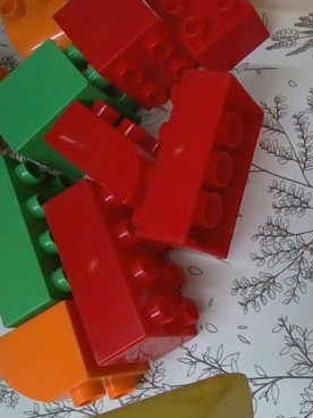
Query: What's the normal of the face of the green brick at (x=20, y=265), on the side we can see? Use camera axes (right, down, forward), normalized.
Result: x=-0.57, y=-0.24, z=-0.78
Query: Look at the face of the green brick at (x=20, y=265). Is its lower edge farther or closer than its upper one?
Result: Closer
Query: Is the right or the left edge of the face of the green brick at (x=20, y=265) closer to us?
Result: Right
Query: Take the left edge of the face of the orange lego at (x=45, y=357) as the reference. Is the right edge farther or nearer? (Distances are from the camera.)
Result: Nearer
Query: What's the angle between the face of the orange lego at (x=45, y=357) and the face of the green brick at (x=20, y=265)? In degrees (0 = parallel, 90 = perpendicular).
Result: 0 degrees
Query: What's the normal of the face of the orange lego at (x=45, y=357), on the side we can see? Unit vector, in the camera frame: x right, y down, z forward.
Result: x=-0.57, y=-0.24, z=-0.79
